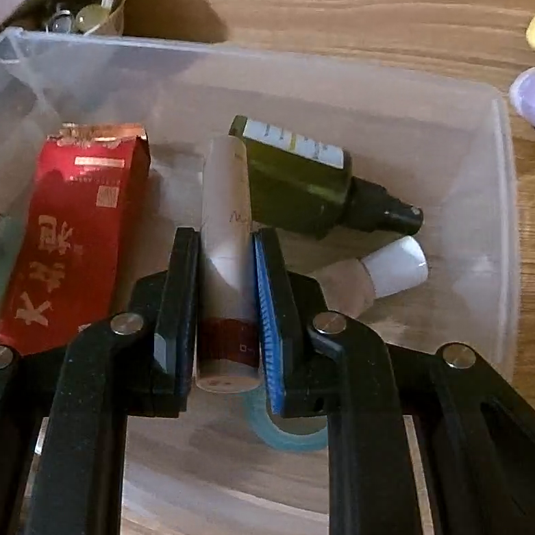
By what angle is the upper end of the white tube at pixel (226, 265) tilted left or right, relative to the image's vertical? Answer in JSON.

{"direction": "left", "degrees": 2}

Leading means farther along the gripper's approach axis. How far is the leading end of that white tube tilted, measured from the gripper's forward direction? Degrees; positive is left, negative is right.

1

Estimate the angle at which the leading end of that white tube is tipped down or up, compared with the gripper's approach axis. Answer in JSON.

{"direction": "up", "degrees": 22}

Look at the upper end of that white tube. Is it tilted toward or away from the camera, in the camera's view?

away

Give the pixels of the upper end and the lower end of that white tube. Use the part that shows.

(223, 135) and (230, 393)

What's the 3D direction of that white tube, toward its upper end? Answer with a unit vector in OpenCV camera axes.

(-0.09, -0.81, 0.57)

